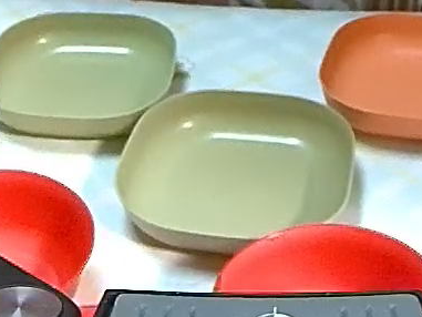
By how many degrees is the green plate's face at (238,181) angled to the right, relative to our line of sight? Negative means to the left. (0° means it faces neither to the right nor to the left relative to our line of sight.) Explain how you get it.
Normal (right, down, forward): [-0.03, -0.76, -0.64]
Result: -2
